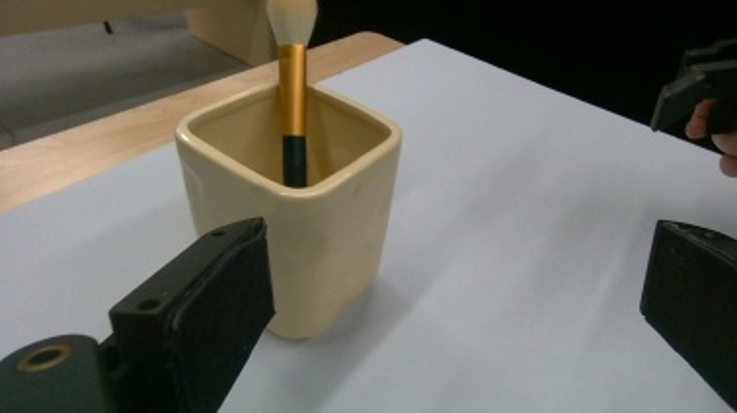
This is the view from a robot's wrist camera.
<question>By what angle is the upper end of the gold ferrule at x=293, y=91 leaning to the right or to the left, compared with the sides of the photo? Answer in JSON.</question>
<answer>{"direction": "left", "degrees": 1}</answer>
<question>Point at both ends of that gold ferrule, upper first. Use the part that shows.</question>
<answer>x=292, y=44 and x=294, y=135</answer>
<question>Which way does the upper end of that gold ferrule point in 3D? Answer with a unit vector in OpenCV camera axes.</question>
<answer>x=0.00, y=-0.99, z=-0.10</answer>
